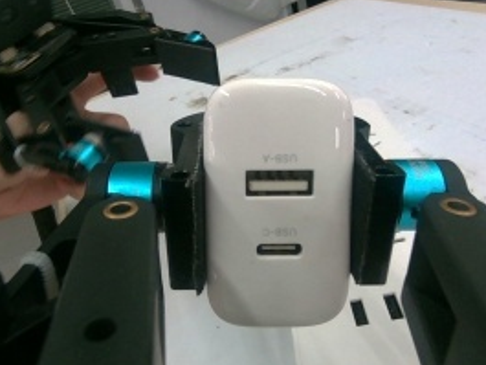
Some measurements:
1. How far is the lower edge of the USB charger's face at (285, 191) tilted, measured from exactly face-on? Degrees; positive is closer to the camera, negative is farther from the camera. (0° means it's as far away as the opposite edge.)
-10
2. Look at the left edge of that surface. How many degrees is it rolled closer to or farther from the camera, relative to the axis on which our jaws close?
2° farther
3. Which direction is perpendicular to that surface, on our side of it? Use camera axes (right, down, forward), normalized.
x=-0.01, y=0.16, z=-0.99
